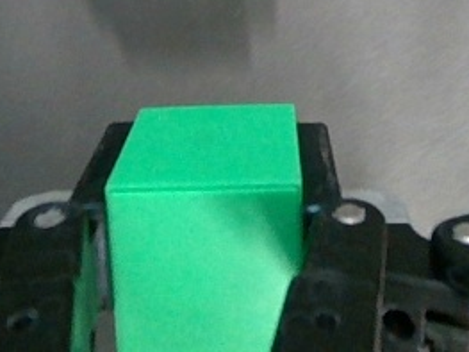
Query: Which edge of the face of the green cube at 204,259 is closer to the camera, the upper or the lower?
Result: Upper.
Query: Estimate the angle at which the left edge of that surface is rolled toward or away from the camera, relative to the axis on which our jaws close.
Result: 3 degrees toward.
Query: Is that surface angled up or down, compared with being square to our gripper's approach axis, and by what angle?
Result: 5 degrees down.
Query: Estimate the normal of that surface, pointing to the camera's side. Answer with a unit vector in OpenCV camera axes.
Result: x=0.01, y=0.49, z=-0.87
